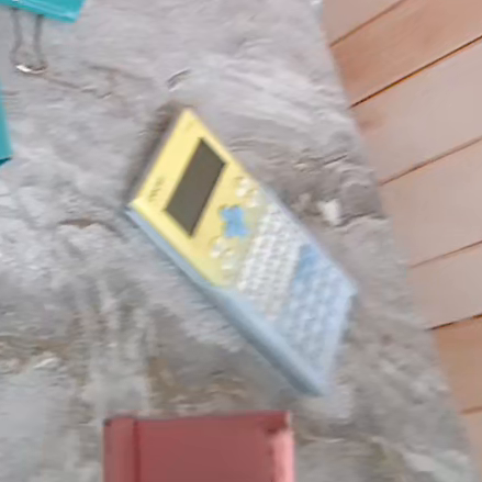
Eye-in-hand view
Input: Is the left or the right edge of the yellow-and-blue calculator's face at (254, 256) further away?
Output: The right edge.
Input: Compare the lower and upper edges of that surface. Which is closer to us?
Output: The lower edge.
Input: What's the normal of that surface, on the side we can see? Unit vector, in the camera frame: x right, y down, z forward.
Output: x=0.69, y=-0.26, z=-0.67
